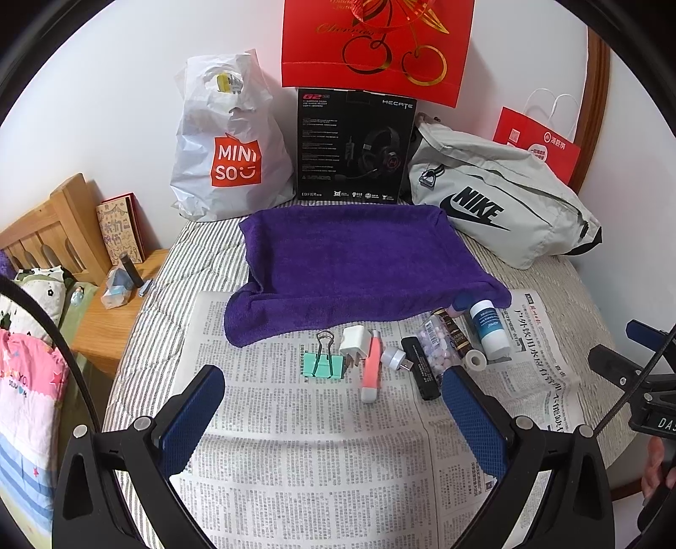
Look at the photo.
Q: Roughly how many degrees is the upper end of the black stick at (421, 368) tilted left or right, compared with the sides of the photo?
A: 21° left
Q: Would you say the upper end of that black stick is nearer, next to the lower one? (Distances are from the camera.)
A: no
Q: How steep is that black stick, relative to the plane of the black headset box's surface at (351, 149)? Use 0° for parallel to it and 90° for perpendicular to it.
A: 80°
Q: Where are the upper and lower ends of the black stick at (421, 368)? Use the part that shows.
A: (408, 335) and (433, 400)
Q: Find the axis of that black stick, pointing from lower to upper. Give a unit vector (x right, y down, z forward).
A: x=-0.21, y=-0.69, z=0.69
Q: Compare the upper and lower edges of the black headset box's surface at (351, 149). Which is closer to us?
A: upper
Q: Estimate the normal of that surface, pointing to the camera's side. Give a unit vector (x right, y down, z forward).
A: x=0.04, y=0.72, z=-0.70
